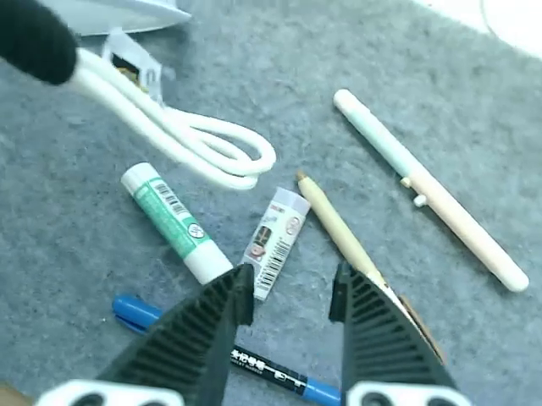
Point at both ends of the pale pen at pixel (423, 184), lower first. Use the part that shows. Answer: (524, 290) and (336, 92)
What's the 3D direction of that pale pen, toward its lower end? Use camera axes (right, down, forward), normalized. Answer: x=0.62, y=0.75, z=-0.23
